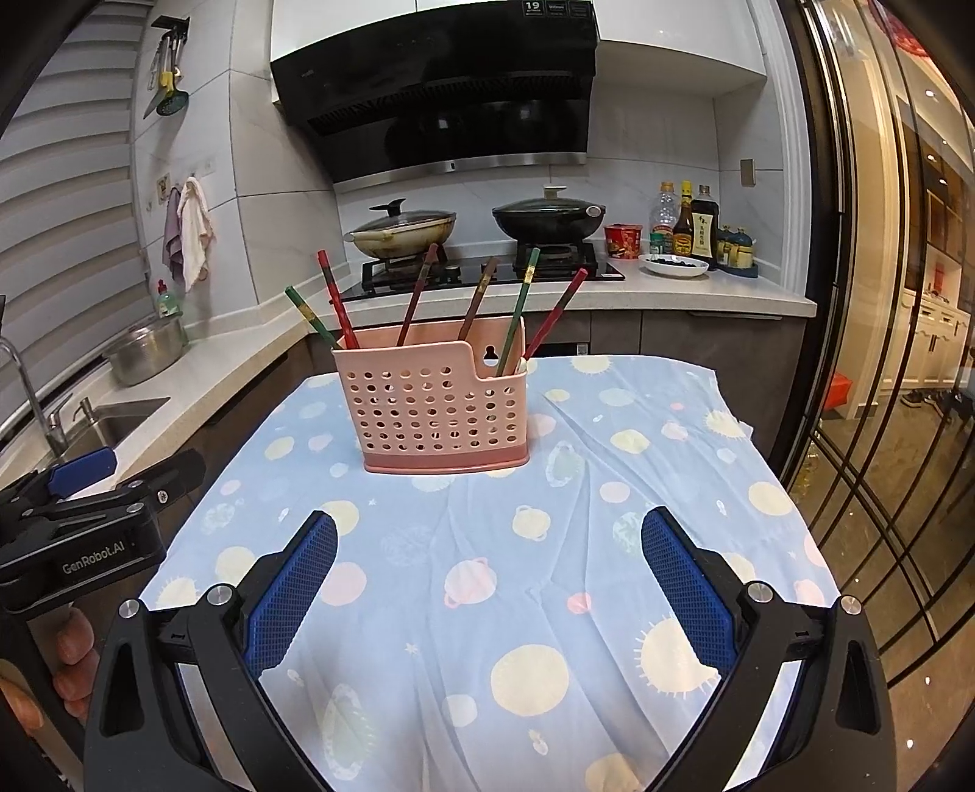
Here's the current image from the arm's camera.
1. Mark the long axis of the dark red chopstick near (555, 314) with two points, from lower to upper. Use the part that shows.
(524, 359) and (585, 269)
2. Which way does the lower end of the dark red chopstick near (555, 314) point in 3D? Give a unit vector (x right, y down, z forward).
(-0.42, 0.64, 0.64)
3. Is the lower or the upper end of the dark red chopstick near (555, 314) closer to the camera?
upper
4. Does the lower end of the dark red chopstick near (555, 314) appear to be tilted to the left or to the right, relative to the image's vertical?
left
